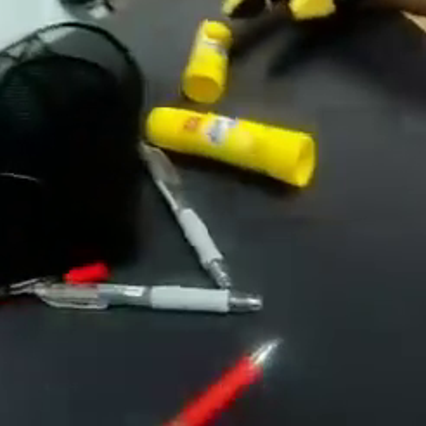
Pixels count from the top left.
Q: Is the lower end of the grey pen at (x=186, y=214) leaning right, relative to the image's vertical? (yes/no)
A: yes
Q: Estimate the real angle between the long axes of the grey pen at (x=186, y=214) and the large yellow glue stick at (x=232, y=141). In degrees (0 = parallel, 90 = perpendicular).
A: 33 degrees
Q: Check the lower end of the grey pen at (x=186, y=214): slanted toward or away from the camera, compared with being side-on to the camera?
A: toward
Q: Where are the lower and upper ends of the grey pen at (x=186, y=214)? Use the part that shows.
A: (x=225, y=289) and (x=144, y=141)
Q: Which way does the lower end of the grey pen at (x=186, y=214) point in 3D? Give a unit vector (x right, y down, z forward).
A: [0.38, 0.62, -0.68]
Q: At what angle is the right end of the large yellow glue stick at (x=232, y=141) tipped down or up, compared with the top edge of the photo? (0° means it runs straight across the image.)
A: 13 degrees down
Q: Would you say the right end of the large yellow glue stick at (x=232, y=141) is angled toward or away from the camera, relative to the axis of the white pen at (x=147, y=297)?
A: toward
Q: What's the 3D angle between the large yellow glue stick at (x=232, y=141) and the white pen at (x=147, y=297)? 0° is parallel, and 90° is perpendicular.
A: 26 degrees
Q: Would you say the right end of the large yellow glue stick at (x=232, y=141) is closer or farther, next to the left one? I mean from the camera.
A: closer
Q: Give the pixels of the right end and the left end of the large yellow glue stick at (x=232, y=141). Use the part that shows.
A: (x=315, y=163) and (x=146, y=125)
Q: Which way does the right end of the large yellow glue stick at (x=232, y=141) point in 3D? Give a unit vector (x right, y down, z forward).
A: [0.81, 0.29, -0.50]
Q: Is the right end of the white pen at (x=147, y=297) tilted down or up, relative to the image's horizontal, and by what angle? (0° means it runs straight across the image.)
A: 2 degrees down
